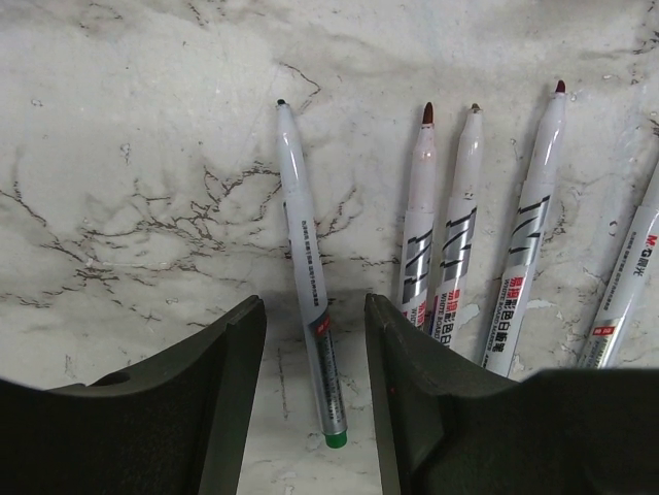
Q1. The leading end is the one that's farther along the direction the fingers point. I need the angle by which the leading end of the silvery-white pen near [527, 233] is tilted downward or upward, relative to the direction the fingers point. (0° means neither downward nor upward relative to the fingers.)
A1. 51° upward

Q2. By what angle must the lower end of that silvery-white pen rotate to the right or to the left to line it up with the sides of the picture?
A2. Turn it 13° to the right

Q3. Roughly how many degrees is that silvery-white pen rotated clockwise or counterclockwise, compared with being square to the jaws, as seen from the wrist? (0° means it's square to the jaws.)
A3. 10° clockwise

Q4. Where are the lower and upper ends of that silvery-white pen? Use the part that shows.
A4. [494, 373] and [563, 81]

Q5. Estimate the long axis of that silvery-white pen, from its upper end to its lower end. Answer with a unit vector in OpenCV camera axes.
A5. (-0.14, 0.97, 0.18)

